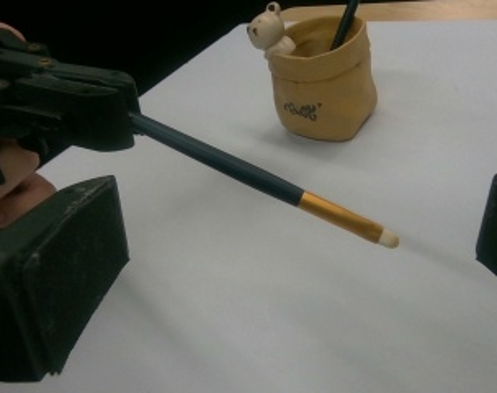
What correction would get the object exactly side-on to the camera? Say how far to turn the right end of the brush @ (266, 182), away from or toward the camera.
0°
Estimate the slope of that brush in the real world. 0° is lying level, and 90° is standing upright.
37°
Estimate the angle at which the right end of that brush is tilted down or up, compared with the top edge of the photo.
Down by 25°
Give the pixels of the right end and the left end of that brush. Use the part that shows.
(398, 243) and (129, 118)
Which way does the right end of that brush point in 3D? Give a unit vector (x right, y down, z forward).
[0.91, 0.42, -0.03]
